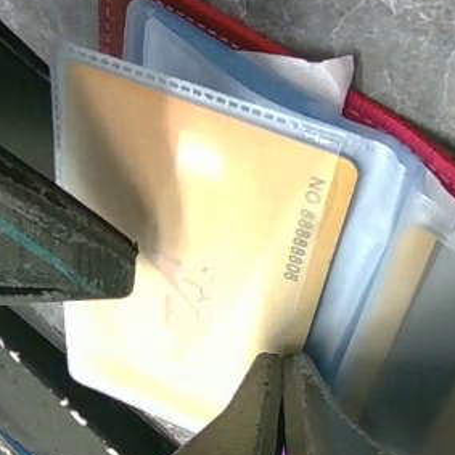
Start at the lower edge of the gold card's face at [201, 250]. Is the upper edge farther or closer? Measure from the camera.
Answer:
Closer.
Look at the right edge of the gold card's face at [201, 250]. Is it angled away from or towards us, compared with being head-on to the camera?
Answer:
Towards.
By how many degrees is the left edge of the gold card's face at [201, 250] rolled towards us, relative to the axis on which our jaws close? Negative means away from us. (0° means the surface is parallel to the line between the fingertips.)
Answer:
-22
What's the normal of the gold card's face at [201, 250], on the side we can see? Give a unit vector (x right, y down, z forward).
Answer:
[-0.44, 0.49, -0.75]
